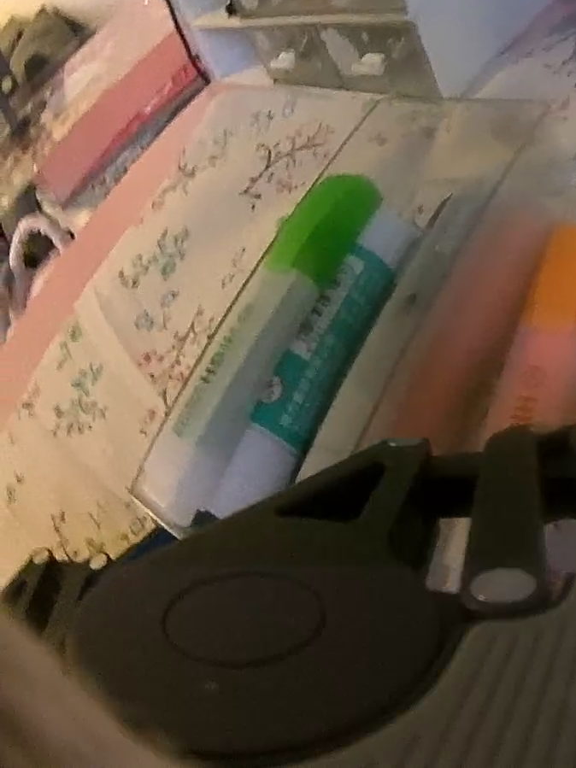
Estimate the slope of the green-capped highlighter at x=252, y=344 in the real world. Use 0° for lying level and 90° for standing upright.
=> 2 deg
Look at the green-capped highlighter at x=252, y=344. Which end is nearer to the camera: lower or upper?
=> the lower end
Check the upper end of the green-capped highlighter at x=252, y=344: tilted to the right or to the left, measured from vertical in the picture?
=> to the right
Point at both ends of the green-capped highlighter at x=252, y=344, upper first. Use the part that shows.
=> x=362, y=174 and x=163, y=524
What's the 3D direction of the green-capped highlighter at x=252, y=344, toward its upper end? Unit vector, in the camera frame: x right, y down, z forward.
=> x=0.49, y=-0.84, z=0.21
